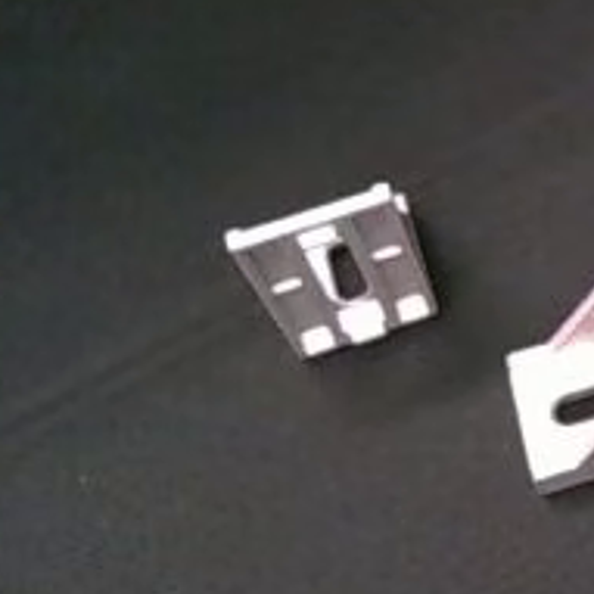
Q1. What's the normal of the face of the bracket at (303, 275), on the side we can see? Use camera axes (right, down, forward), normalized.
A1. x=0.17, y=0.69, z=-0.71

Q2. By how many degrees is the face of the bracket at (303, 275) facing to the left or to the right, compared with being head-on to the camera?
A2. 13° right

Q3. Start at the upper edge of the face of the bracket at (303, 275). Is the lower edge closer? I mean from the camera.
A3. no

